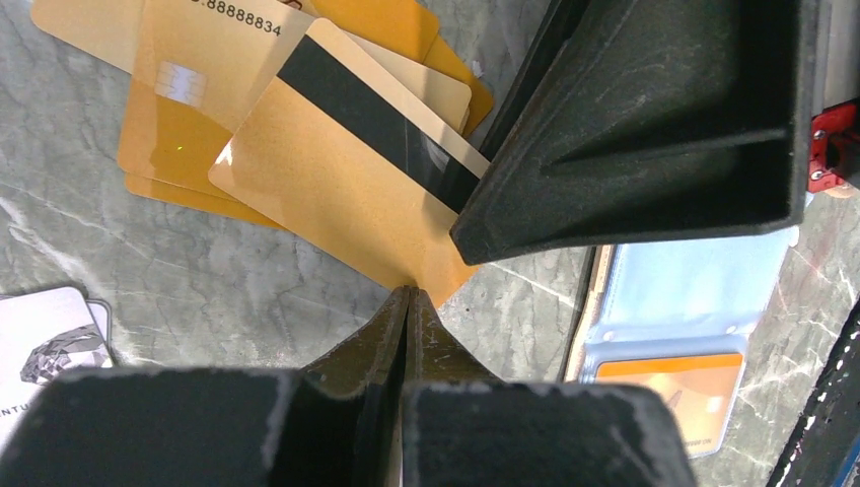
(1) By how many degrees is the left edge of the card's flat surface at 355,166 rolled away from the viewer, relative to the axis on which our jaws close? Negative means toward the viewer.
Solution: -12
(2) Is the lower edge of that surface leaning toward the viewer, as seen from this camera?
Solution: No
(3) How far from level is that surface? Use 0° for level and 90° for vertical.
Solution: 8 deg
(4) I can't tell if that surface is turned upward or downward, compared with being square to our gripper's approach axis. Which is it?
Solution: Up
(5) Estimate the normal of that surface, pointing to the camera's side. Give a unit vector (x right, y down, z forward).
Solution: x=0.21, y=0.41, z=-0.89
